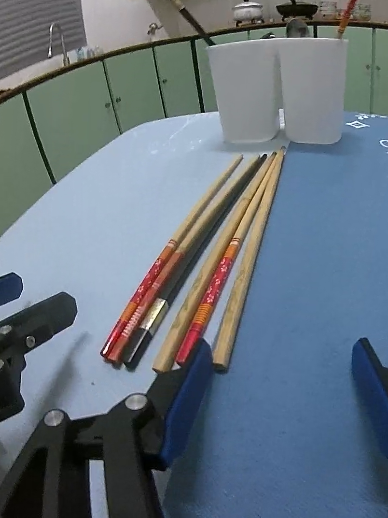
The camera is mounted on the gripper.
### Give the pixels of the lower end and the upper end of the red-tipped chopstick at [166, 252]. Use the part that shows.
[102, 357] and [242, 155]

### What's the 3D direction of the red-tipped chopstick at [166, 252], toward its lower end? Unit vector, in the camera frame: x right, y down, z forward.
[-0.40, 0.65, -0.65]

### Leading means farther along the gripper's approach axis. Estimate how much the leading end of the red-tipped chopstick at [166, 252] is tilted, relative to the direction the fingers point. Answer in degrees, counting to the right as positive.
13

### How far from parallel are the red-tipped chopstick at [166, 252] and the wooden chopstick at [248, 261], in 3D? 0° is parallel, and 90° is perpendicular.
4 deg

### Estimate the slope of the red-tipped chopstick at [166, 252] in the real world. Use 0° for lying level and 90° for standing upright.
1 deg

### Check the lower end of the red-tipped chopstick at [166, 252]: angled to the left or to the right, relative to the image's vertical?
To the left

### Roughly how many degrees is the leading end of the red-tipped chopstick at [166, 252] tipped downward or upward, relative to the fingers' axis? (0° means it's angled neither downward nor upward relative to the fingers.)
29 deg upward

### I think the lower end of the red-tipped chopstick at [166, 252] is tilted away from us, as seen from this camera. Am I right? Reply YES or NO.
NO

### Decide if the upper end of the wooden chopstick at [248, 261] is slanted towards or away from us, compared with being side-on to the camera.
Away from us

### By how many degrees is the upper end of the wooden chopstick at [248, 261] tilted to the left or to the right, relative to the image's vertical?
17 deg to the right

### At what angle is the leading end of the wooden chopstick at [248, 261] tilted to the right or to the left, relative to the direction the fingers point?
9 deg to the right

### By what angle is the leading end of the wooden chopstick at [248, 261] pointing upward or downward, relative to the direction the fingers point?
30 deg upward

